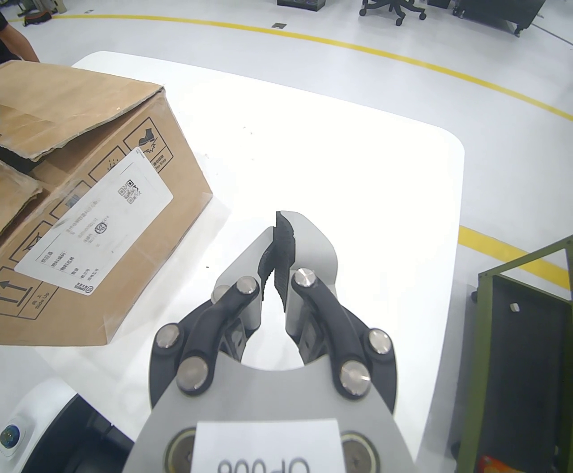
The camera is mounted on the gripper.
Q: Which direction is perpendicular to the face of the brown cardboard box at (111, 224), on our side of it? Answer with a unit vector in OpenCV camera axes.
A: (0.89, 0.41, -0.18)
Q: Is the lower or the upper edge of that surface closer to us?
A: upper
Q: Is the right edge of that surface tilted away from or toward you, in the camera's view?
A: away
